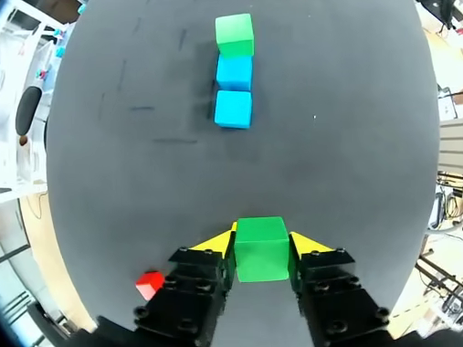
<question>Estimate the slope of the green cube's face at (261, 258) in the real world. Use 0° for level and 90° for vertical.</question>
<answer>7°</answer>
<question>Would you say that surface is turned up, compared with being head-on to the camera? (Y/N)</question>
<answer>N</answer>
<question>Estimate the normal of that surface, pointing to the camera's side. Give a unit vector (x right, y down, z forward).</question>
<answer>(-0.16, 0.23, -0.96)</answer>
